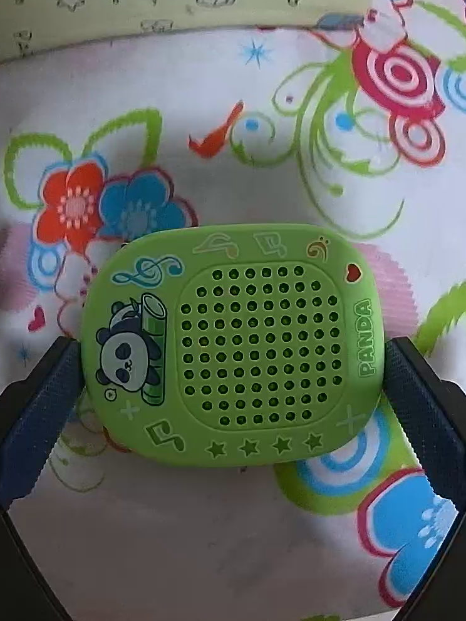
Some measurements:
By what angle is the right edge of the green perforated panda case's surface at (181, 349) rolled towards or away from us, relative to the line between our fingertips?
0 degrees
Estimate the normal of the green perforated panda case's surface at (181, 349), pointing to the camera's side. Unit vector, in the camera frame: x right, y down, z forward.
x=0.01, y=-0.04, z=-1.00
